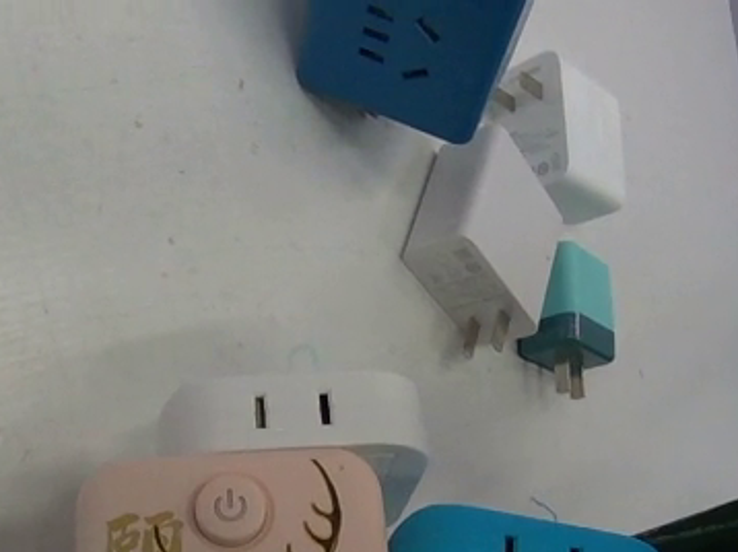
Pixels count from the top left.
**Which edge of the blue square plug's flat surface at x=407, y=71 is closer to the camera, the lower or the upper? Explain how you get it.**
Normal (right, down, forward): (-0.32, 0.63, -0.71)
Result: Upper.

